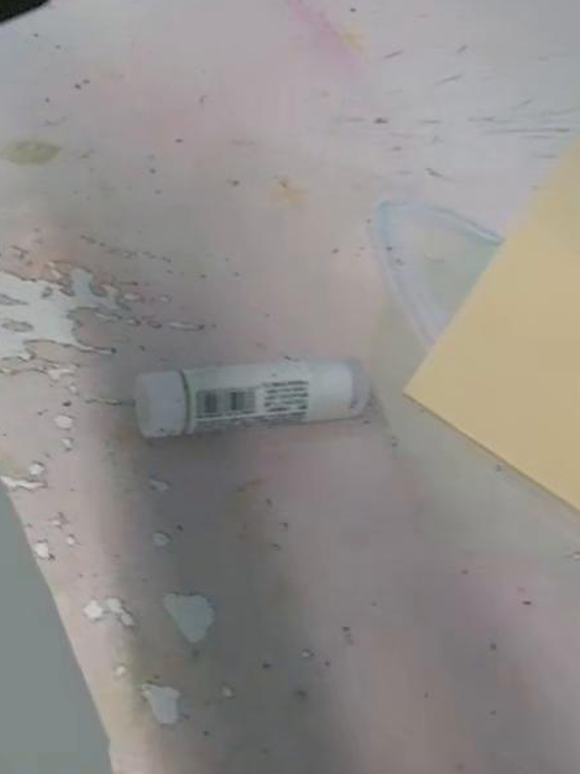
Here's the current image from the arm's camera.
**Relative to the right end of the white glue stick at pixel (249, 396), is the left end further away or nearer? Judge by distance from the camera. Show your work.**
Ends: left (133, 405); right (370, 387)
Axis, right to left (right, down, forward): [-0.91, 0.05, -0.42]
Result: Nearer.

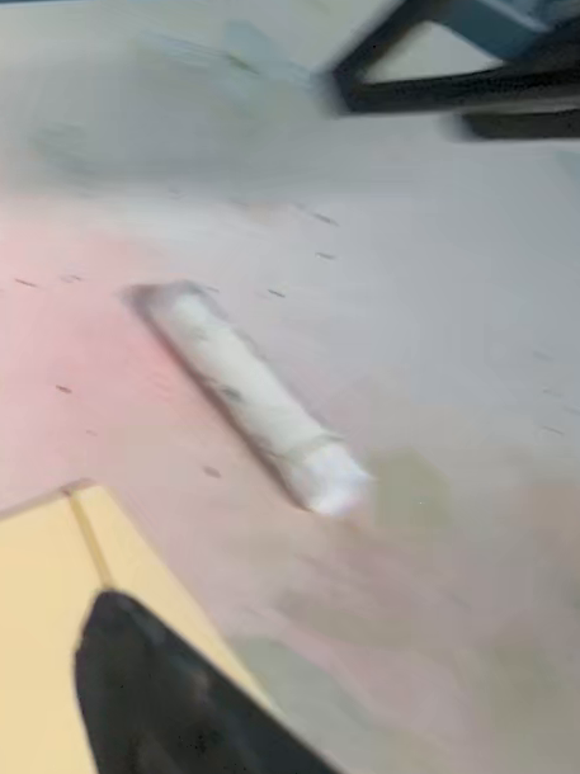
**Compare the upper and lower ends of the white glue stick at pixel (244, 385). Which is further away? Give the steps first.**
Ends: upper (152, 276); lower (350, 511)
Axis, lower to upper (right, down, forward): [-0.56, -0.72, 0.40]
Result: Upper.

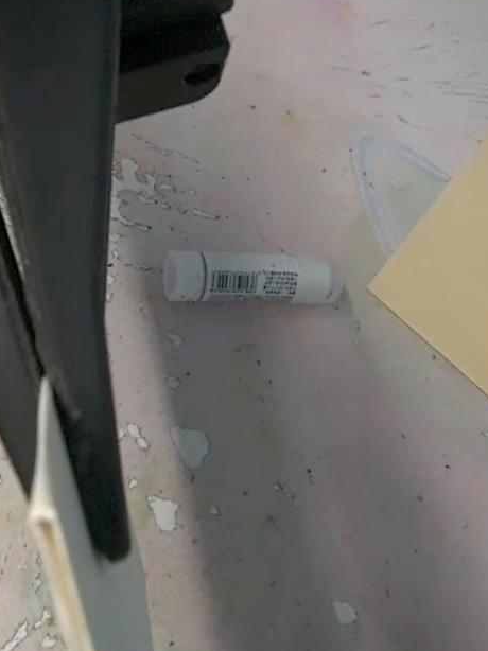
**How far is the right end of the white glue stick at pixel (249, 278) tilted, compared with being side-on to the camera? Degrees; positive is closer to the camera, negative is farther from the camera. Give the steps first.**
Ends: right (340, 280); left (163, 276)
Axis, left to right (right, down, forward): [0.92, 0.00, 0.40]
Result: -25

